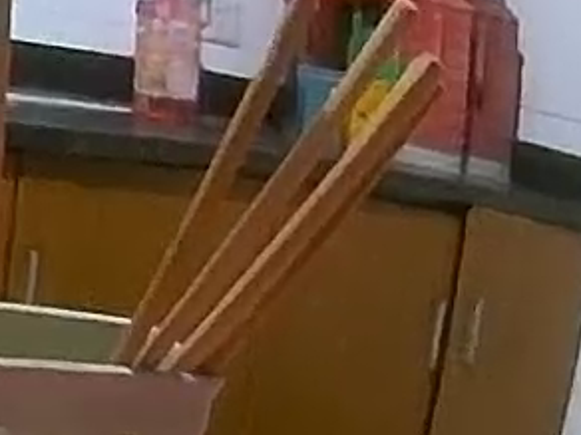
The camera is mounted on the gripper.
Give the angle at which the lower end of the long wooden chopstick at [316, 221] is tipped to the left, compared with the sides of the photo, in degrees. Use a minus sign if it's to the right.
39
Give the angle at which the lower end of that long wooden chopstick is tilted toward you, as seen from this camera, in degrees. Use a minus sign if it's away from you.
-10
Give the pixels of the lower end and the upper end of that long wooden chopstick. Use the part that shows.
[183, 376] and [440, 63]
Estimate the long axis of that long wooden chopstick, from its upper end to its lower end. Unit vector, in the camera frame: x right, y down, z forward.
x=-0.66, y=0.73, z=0.17
